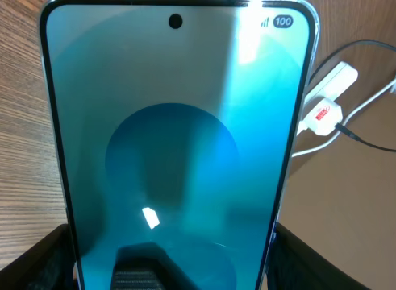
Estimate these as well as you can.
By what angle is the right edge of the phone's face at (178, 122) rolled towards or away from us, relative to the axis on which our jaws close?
2° towards us

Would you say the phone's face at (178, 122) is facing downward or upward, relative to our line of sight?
downward

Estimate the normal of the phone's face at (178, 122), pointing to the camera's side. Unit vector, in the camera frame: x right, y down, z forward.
(0.06, 0.33, -0.94)

